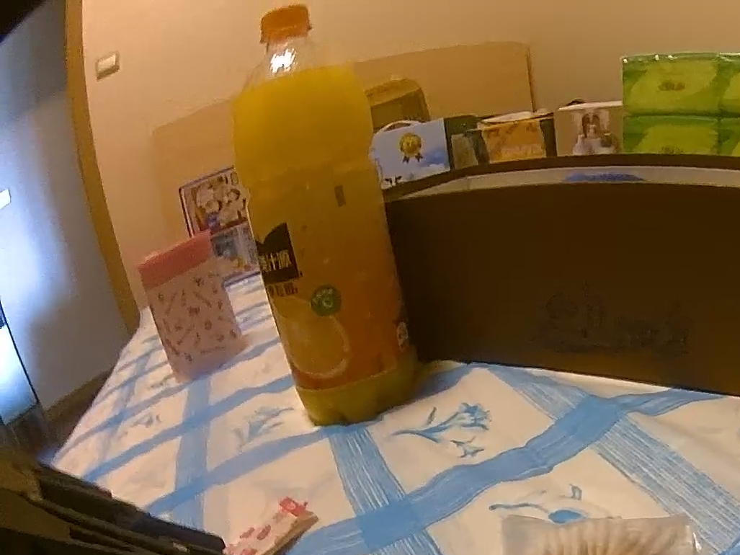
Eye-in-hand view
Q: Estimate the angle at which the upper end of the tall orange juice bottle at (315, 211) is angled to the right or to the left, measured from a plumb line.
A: 2 deg right
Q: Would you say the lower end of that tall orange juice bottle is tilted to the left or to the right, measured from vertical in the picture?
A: right
